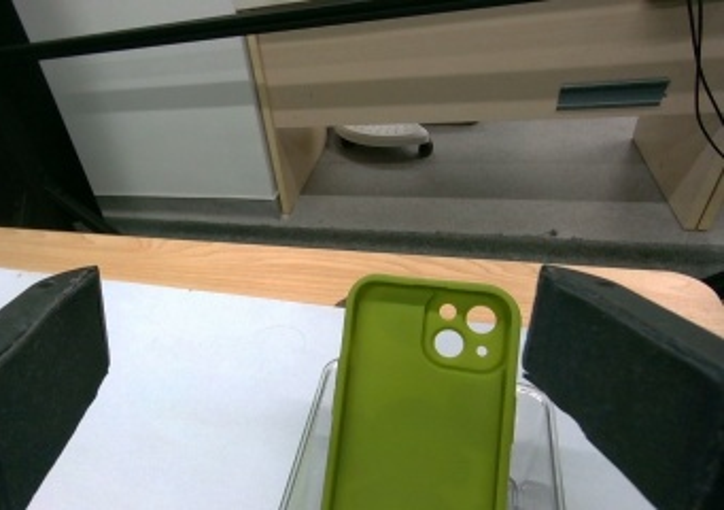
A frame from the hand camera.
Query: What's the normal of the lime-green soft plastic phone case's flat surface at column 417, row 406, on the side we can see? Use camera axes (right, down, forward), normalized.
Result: [-0.13, -0.23, -0.97]
